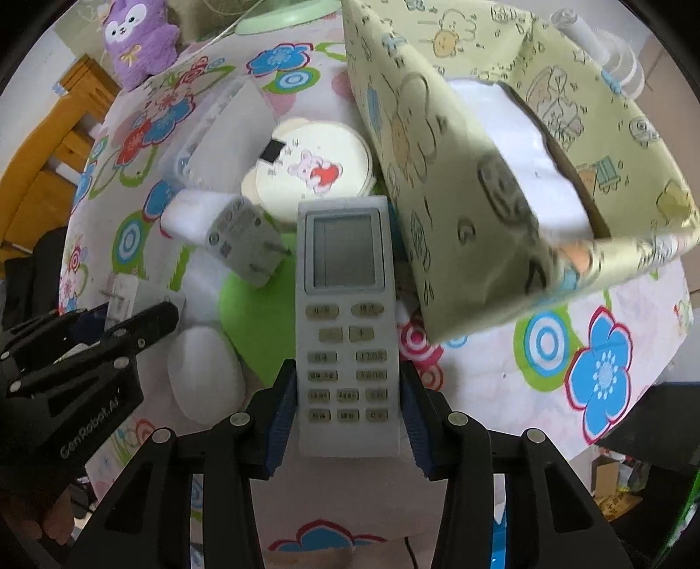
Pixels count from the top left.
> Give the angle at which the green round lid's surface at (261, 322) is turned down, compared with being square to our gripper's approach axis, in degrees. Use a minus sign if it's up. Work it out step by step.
Normal (right, down, forward): (-0.10, -0.23, -0.97)
Fingers: (-0.01, -0.20, 0.98)
Result: -25
